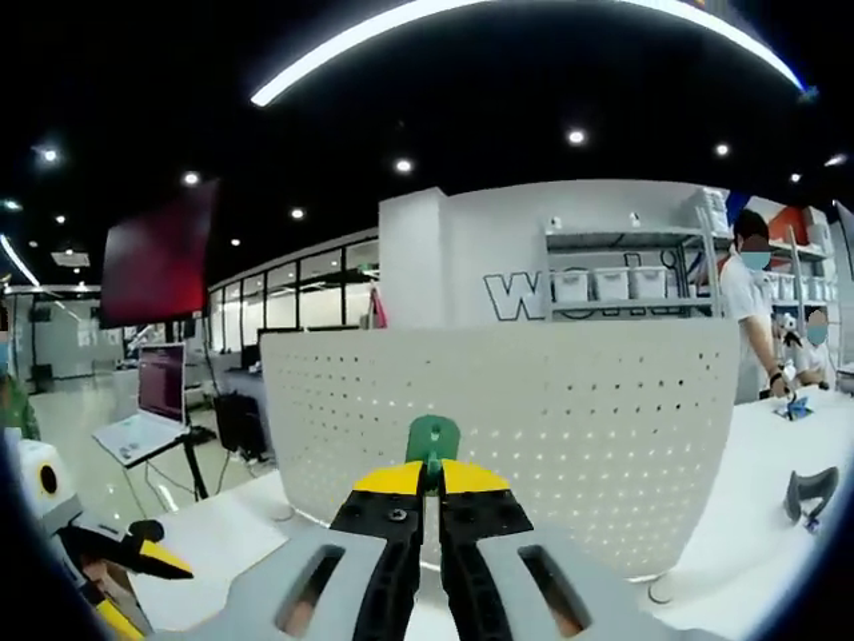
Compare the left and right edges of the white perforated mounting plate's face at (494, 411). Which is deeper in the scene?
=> left
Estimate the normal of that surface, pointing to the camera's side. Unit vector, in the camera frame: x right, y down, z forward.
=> [-0.42, 0.00, -0.91]
